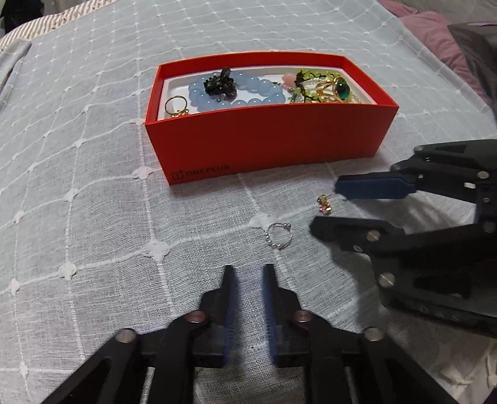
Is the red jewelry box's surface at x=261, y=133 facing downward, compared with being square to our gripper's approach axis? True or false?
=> True
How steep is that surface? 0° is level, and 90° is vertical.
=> 89 degrees
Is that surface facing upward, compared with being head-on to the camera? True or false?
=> False
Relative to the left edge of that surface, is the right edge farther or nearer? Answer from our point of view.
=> Farther
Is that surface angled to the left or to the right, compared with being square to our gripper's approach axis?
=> To the right
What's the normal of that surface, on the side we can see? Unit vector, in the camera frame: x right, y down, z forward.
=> (0.20, 0.82, -0.54)
